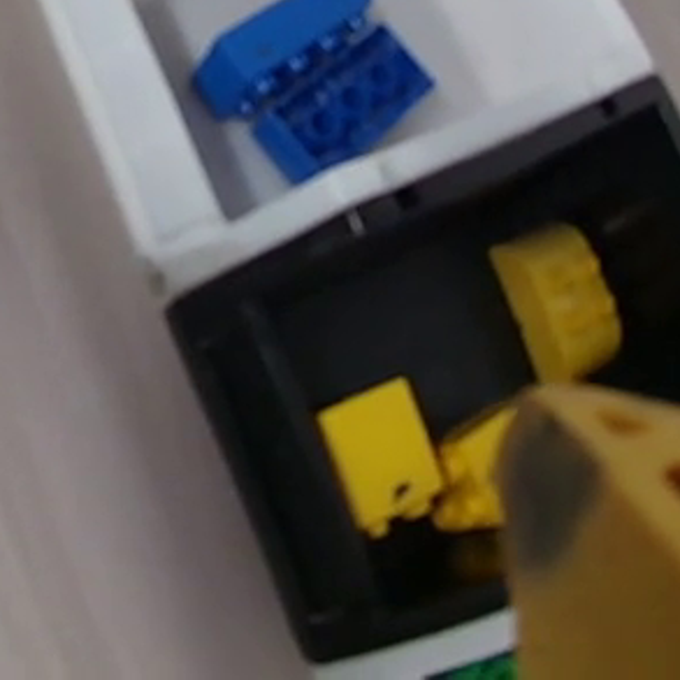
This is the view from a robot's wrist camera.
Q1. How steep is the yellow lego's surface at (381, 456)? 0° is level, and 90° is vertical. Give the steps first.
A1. Normal (right, down, forward): (0.40, -0.20, -0.89)
Up: (0.43, -0.22, -0.88)
Result: 2°.

